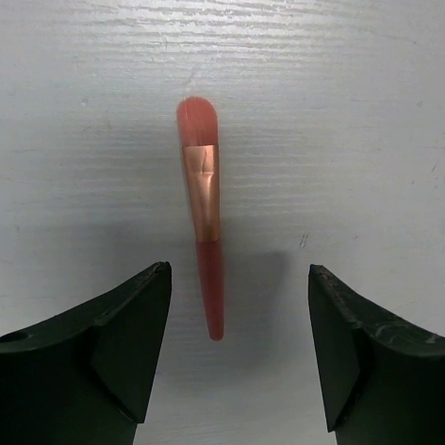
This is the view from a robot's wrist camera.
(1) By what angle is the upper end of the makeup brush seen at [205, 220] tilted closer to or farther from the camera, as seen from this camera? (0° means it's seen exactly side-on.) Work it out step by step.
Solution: Ends: upper [193, 97]; lower [217, 340]
Axis, lower to upper (right, down, forward): [-0.08, -0.95, -0.31]
Result: closer by 19 degrees
